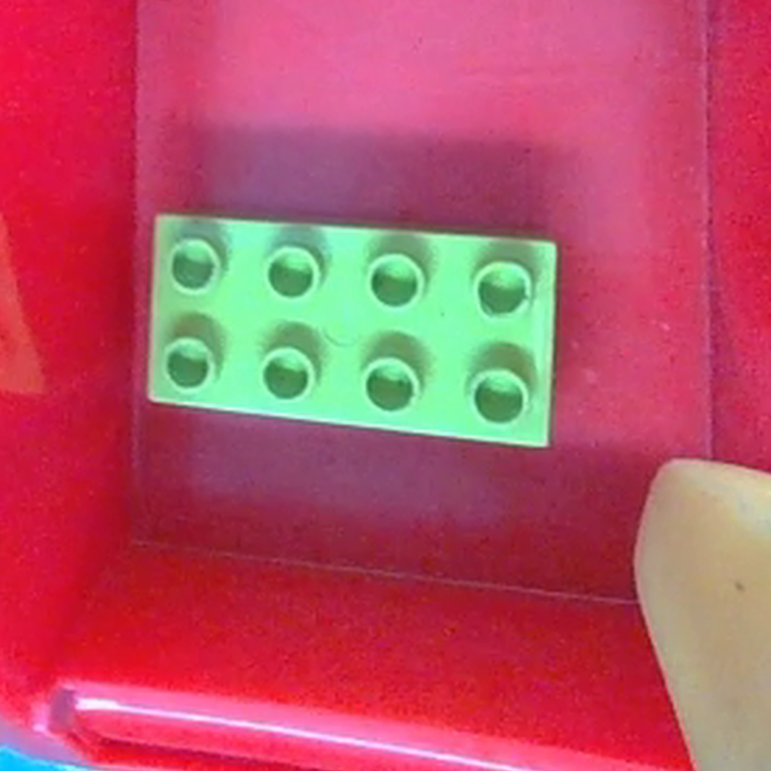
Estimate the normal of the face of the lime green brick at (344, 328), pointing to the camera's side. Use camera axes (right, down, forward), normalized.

[-0.08, 0.22, -0.97]

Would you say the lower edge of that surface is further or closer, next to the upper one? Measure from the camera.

further

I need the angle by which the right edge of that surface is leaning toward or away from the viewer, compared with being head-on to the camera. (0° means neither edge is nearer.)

toward the viewer by 7 deg

